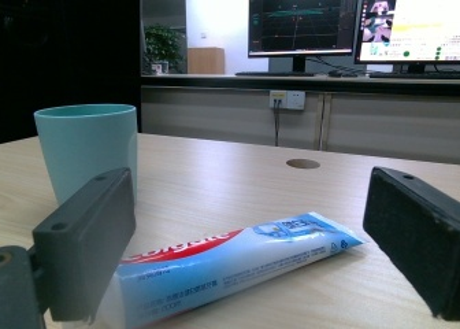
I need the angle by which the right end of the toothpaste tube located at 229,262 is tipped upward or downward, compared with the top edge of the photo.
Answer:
18 deg upward.
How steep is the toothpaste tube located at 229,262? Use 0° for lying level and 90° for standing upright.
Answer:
5 deg.
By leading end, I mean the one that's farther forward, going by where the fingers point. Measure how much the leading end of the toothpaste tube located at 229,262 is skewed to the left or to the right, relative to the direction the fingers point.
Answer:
58 deg to the right.
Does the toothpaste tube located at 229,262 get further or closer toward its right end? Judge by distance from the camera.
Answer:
Further.
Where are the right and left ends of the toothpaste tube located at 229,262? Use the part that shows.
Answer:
354,222 and 97,303
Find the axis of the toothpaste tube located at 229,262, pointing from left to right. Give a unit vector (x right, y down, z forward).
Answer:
(0.83, -0.09, 0.55)
